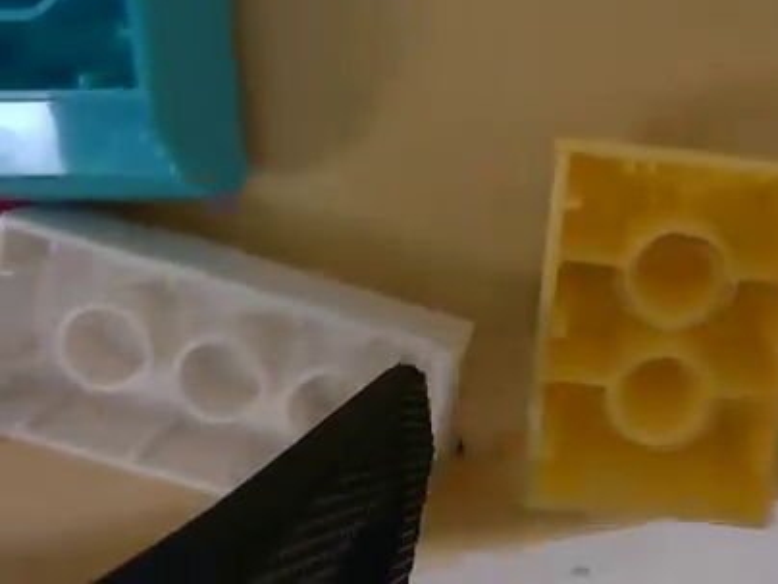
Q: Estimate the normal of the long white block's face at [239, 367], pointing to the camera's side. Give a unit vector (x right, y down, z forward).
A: x=-0.29, y=0.37, z=-0.88
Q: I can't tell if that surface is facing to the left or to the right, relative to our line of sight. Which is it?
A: to the left
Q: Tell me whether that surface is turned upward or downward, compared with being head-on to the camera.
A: downward
